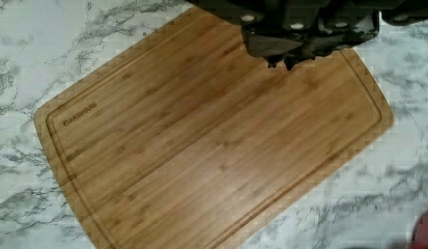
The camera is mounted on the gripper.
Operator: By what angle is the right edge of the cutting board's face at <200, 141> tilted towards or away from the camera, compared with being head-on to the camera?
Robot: towards by 4°
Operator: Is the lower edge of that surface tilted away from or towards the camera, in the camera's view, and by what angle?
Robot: towards by 6°
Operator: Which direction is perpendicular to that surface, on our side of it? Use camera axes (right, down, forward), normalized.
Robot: x=-0.03, y=-0.16, z=-0.99
